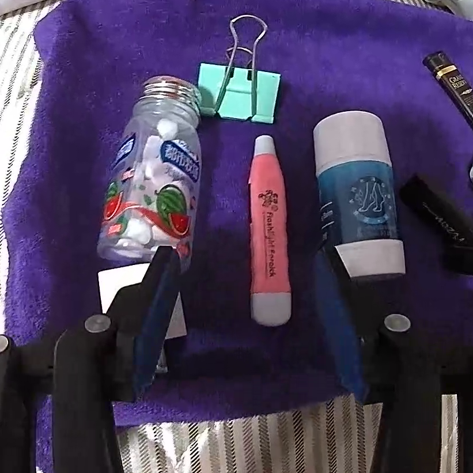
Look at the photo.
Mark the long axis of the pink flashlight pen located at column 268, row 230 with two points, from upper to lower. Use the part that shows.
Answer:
column 264, row 135 and column 272, row 325
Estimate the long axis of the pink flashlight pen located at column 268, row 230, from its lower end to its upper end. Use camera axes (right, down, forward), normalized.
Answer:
x=-0.01, y=-0.97, z=0.24
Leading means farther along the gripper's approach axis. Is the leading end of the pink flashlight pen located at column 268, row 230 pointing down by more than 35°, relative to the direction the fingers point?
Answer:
No
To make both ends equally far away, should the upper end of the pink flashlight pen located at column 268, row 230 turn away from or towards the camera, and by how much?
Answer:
Turn it towards the camera by 16°
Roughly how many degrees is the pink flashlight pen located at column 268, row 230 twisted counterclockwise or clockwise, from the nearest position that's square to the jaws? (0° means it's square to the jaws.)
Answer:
Counterclockwise by 2°
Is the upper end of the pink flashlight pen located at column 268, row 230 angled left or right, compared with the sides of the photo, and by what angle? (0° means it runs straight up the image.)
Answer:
Left by 2°
